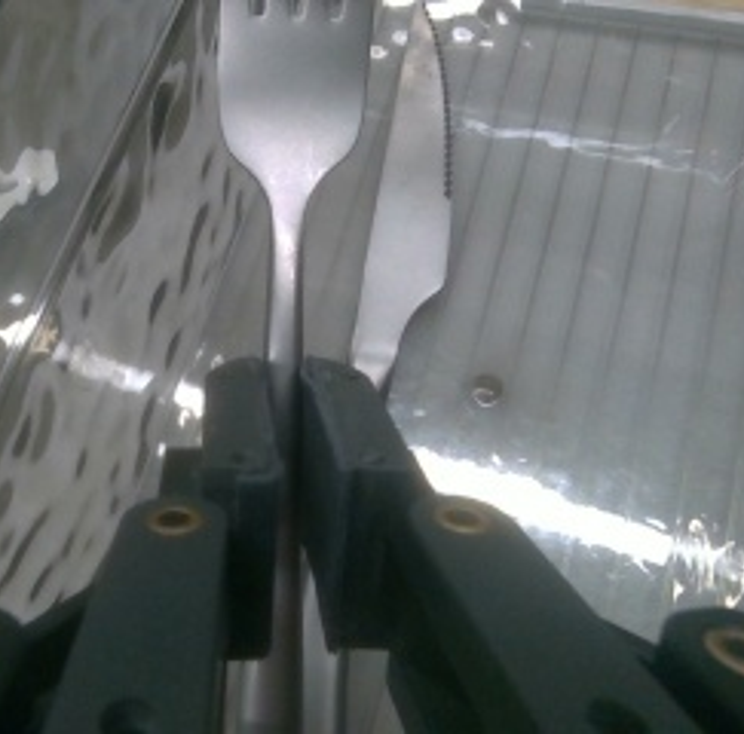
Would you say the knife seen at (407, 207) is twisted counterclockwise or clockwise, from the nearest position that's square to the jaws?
Clockwise
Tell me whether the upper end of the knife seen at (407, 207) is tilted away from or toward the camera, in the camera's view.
Away from the camera
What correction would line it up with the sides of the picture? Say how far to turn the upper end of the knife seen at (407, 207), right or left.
Turn it 8° left
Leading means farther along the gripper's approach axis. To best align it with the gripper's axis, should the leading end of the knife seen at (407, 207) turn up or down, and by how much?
Turn it 56° down
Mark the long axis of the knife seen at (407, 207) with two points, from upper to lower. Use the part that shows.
(434, 5) and (382, 384)
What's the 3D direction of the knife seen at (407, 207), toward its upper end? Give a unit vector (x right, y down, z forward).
[0.13, -0.94, 0.33]
